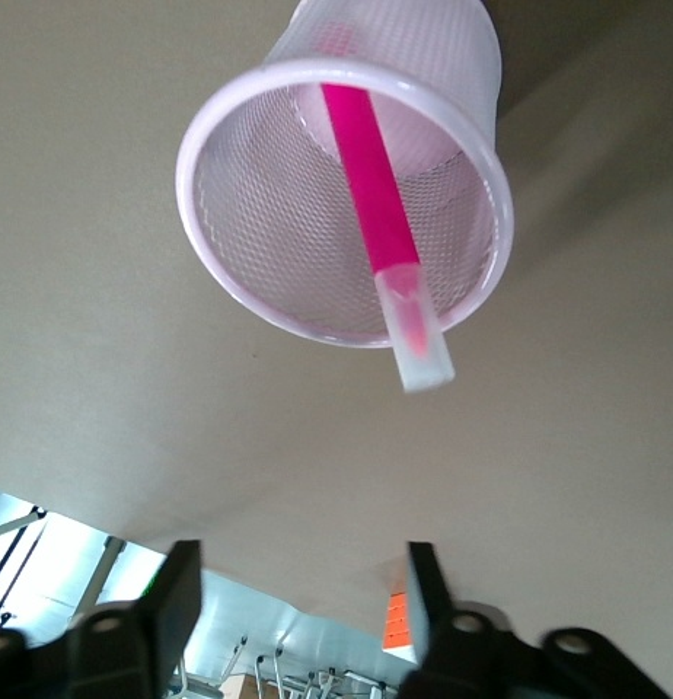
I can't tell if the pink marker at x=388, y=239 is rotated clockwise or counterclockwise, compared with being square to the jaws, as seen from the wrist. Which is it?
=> counterclockwise
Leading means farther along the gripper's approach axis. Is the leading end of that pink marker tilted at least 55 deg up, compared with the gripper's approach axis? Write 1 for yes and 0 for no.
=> 1
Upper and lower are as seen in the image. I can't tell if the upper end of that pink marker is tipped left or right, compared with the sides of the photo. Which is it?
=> left
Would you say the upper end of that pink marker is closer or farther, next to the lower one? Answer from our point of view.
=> farther
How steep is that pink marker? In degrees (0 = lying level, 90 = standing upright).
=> 55 deg
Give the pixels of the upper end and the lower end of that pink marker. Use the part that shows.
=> x=342, y=78 and x=429, y=388
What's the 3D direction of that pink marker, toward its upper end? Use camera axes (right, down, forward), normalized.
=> (-0.23, -0.94, 0.26)
